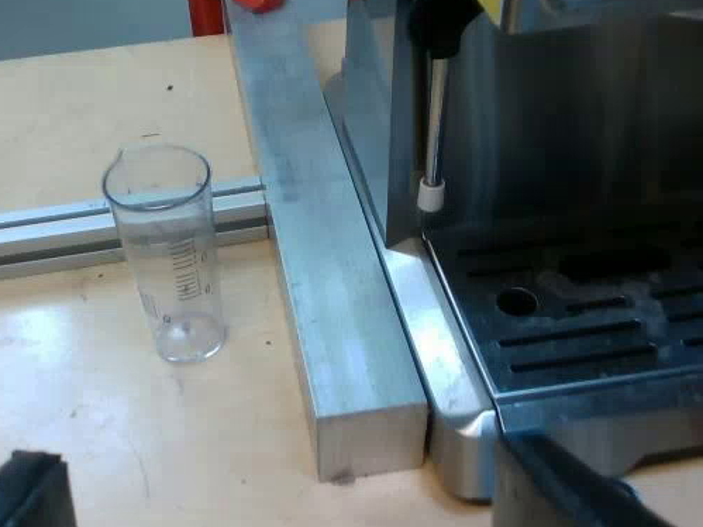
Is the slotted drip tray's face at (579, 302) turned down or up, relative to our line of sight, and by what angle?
Up by 47 deg
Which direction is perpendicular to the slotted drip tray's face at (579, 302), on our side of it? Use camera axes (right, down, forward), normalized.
[0.01, -0.75, -0.67]
